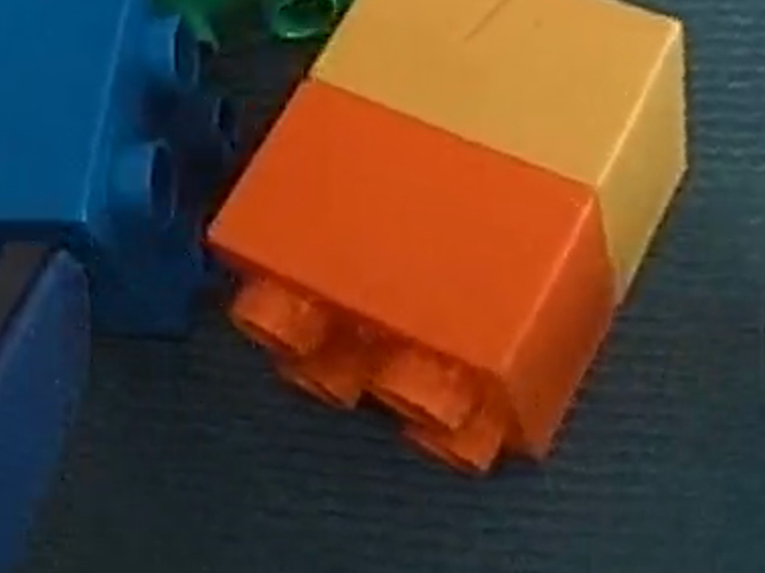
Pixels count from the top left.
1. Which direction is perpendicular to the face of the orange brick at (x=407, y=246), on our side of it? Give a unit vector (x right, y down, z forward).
(-0.21, -0.34, -0.92)
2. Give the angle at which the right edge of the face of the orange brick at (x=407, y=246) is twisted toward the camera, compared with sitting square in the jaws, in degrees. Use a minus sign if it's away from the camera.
11
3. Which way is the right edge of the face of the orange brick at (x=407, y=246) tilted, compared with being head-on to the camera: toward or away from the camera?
toward
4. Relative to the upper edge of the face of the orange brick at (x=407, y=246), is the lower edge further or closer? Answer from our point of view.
closer
